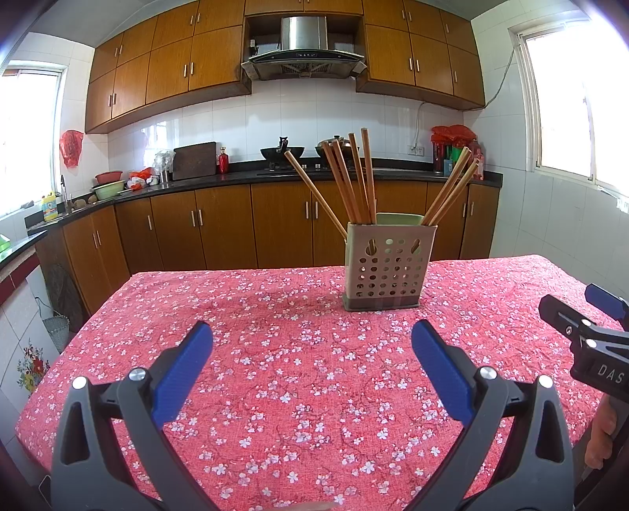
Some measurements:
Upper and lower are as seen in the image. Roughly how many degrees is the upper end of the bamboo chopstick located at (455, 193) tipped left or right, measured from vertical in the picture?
right by 36°
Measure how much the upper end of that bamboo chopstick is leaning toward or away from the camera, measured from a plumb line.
0°
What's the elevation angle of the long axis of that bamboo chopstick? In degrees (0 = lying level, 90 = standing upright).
60°
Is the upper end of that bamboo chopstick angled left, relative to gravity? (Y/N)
N
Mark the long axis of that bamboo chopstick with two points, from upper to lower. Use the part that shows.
(478, 160) and (430, 226)
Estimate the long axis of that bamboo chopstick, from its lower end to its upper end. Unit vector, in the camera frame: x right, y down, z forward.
[0.41, -0.70, -0.58]
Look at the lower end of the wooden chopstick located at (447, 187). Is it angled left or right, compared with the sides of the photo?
left
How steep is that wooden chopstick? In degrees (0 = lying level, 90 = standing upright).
63°
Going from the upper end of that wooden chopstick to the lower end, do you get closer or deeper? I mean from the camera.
deeper
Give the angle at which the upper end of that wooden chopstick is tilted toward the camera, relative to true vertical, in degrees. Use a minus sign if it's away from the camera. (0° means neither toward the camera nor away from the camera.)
7
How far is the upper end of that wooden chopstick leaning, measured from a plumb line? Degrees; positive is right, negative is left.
26
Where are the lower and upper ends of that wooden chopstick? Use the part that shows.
(423, 225) and (469, 148)
